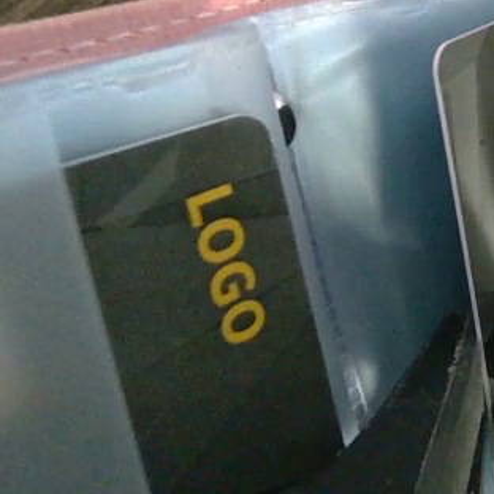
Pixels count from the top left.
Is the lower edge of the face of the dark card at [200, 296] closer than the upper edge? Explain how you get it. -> Normal (right, down, forward): [0.46, 0.17, -0.87]
Result: no
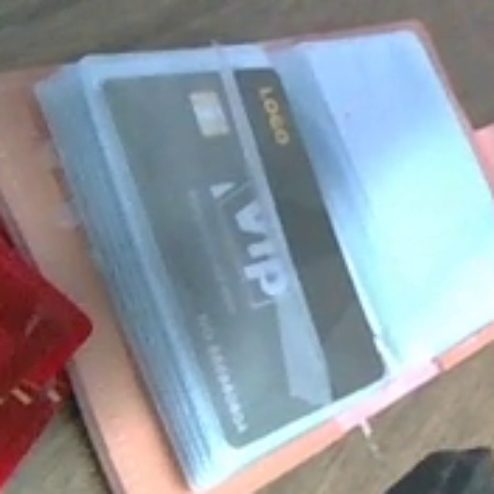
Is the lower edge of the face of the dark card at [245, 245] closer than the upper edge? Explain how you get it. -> Normal (right, down, forward): [0.63, -0.29, -0.72]
Result: yes
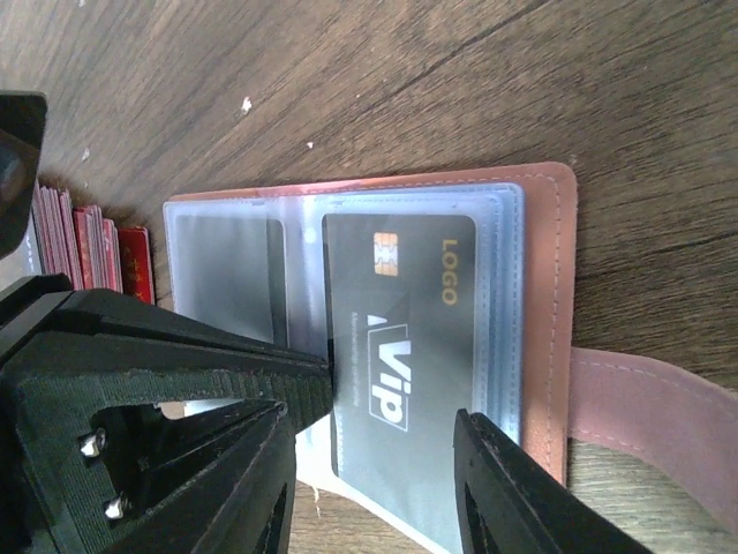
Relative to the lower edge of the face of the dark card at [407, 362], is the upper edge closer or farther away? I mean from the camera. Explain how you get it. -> Normal (right, down, forward): [-0.65, 0.14, -0.75]
Result: closer
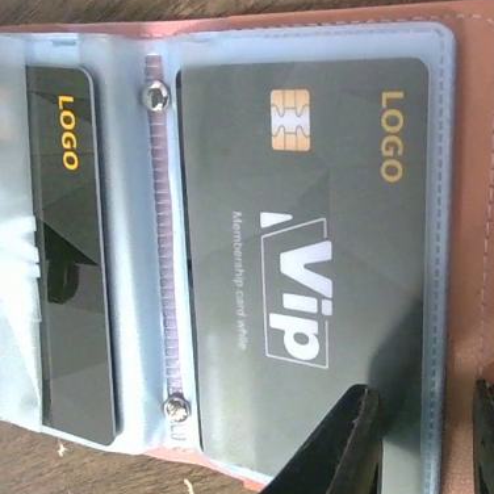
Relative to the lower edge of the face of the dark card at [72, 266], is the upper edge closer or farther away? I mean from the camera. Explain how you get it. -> Normal (right, down, forward): [-0.57, 0.22, -0.79]
Result: closer
